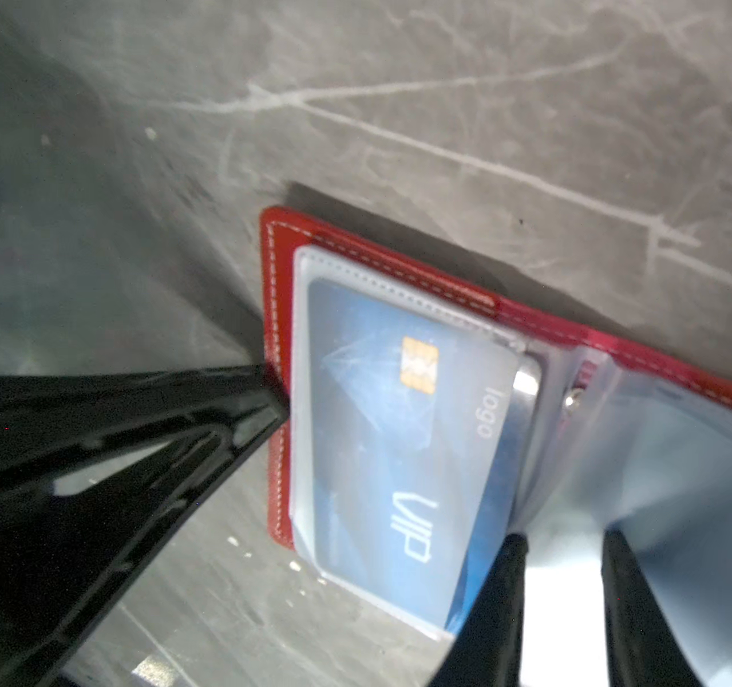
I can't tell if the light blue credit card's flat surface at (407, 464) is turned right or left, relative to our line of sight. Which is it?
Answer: left
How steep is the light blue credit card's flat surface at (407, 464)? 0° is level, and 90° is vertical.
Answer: 1 degree
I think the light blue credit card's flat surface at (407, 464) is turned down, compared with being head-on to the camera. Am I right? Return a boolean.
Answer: true
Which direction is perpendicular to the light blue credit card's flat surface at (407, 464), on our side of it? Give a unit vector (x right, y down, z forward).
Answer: (-0.61, 0.34, -0.72)
